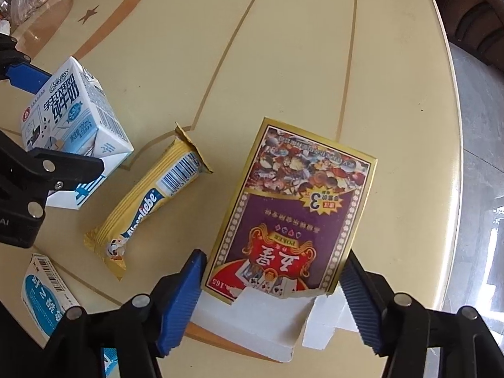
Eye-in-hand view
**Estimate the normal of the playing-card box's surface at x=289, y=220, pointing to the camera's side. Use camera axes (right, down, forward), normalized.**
x=-0.15, y=-0.11, z=-0.98

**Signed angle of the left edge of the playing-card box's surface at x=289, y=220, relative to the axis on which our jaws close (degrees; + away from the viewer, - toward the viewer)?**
4

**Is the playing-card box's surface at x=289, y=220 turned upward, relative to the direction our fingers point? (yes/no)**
yes

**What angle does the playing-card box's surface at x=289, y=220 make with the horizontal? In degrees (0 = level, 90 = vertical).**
5 degrees

